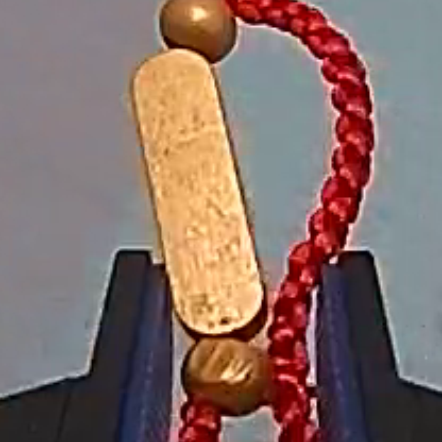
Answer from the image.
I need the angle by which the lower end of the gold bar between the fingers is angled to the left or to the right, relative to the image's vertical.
Right by 13°.
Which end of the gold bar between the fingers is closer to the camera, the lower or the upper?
Lower.
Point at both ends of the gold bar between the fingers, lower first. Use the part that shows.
(228, 337) and (162, 50)
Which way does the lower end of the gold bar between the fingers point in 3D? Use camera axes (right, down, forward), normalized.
[0.21, 0.90, -0.39]
